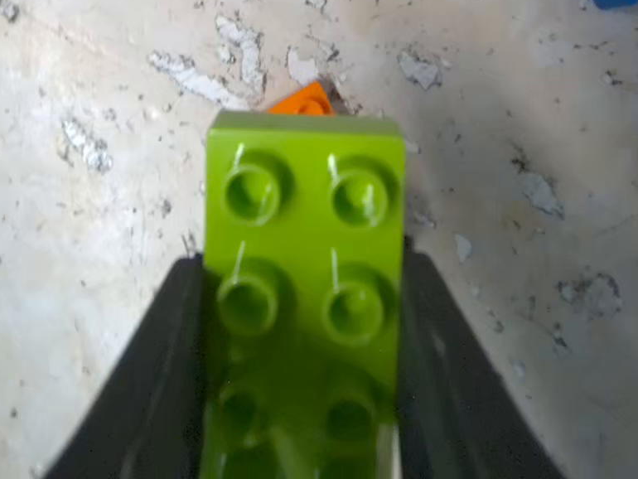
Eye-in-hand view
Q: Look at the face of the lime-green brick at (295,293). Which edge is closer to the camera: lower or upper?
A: upper
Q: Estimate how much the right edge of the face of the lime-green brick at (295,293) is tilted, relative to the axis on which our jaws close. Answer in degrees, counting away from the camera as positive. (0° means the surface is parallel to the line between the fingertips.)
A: -1
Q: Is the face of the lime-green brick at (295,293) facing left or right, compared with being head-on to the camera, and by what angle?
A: 0 degrees
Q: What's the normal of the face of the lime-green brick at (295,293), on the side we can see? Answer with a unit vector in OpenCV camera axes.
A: x=0.03, y=0.34, z=-0.94
